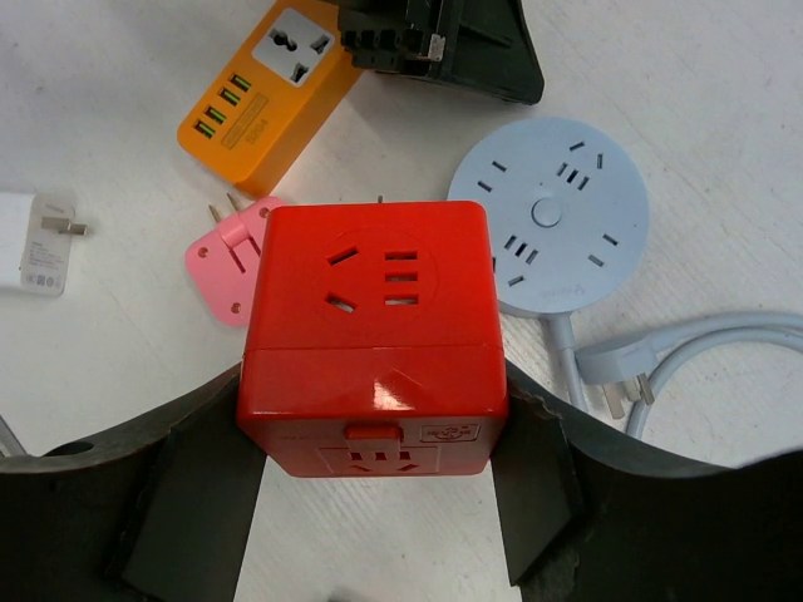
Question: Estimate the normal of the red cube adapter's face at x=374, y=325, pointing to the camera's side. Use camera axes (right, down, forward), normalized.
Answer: [-0.02, -0.50, -0.87]

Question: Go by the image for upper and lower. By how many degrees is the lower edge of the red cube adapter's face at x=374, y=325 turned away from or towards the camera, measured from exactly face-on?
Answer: towards by 27°

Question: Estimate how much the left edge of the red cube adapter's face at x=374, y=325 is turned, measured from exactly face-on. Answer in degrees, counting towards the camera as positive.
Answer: -4

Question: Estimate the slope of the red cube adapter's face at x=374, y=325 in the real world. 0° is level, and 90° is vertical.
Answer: 24°

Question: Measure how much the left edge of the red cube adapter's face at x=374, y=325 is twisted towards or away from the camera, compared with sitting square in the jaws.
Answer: away by 1°

